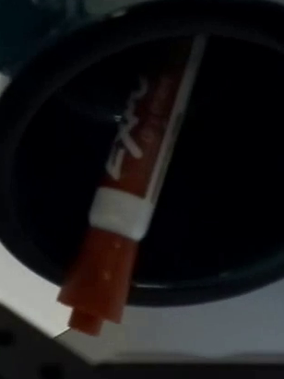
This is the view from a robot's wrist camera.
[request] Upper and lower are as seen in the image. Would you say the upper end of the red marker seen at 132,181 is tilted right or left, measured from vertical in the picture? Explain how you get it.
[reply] Ends: upper 182,31; lower 81,333
Result: Right
